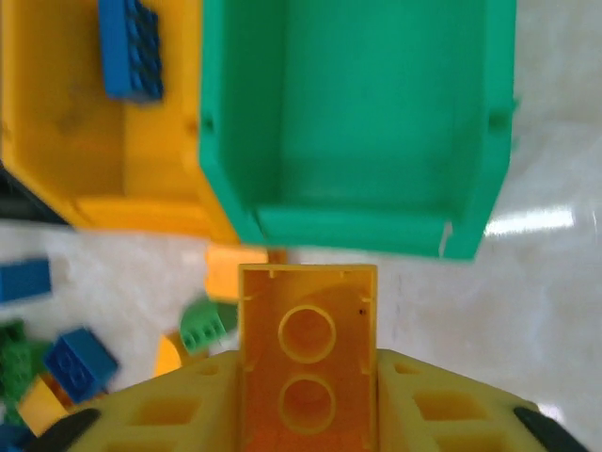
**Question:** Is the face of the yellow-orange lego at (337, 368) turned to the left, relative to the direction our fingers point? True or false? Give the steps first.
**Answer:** Normal (right, down, forward): x=-0.13, y=-0.21, z=-0.97
Fingers: x=0.00, y=-0.43, z=0.91
Result: true

